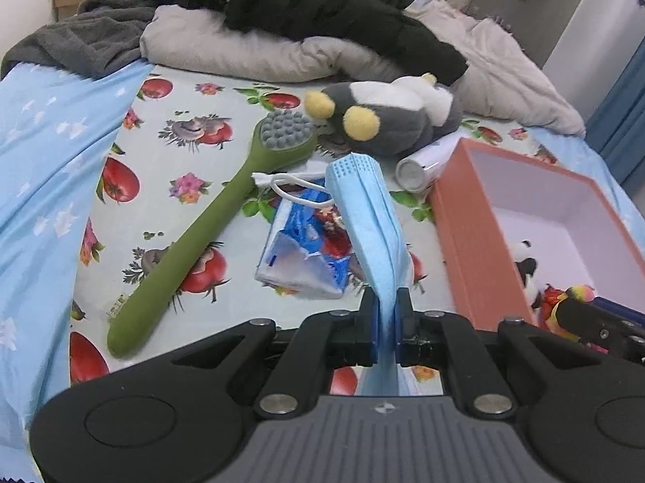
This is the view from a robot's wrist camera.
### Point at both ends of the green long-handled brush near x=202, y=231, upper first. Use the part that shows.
x=305, y=114 and x=114, y=356

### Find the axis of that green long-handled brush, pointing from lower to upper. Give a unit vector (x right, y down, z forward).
(0.35, -0.69, 0.64)

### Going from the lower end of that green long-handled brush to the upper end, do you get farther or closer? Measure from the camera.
farther

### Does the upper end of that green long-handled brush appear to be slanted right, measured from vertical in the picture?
yep

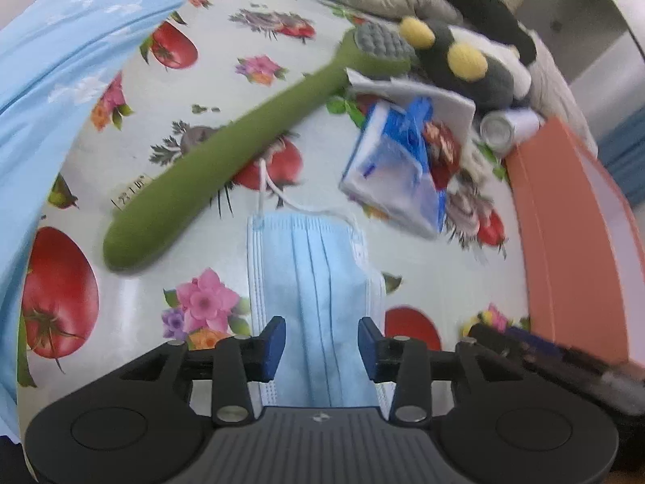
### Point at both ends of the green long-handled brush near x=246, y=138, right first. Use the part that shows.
x=401, y=34 and x=113, y=271

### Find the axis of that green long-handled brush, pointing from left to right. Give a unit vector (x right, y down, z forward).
(0.49, -0.71, 0.51)

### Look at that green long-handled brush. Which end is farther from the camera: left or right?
the right end

